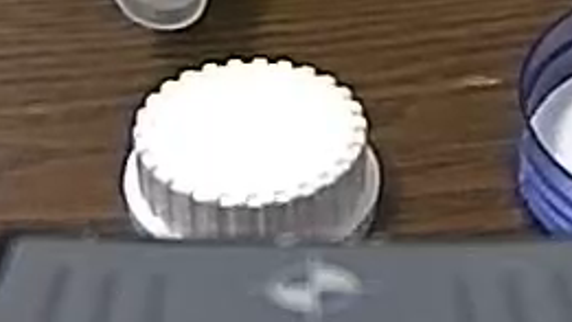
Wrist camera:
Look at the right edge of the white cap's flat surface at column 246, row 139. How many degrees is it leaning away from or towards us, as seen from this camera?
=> 1 degree towards us
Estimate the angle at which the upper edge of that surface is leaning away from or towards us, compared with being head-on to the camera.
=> 47 degrees away from us
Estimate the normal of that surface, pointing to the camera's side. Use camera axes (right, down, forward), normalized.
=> (-0.01, -0.72, -0.70)
